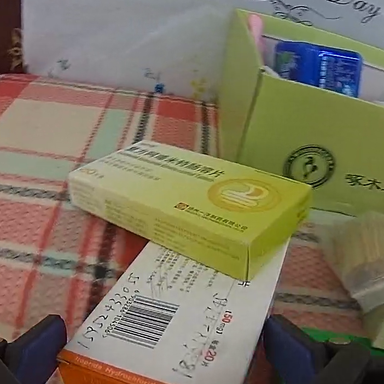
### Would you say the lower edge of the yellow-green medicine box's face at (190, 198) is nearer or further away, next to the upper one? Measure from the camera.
Nearer

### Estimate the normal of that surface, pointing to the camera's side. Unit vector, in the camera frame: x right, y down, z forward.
x=-0.05, y=-0.90, z=-0.43

